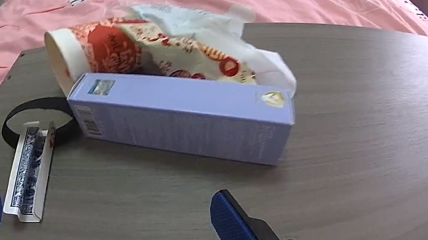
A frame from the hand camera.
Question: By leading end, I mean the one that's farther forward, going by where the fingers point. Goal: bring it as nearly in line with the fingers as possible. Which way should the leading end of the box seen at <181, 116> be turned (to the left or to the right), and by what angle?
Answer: turn it 63° right

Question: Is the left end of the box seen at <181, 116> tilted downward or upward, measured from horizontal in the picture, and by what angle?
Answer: 6° up

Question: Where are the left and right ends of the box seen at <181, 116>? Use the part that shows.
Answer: <67, 105> and <293, 128>

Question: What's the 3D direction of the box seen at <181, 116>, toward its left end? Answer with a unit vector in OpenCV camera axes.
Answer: [-0.99, -0.10, 0.05]

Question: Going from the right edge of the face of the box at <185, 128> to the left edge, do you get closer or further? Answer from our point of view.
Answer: further

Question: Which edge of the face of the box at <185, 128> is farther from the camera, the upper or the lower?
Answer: lower

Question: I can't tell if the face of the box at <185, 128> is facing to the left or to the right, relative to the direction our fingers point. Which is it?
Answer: left

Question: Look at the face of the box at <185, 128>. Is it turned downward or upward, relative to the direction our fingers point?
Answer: down

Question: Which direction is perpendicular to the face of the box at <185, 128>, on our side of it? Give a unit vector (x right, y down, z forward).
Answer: [-0.12, 0.72, -0.69]

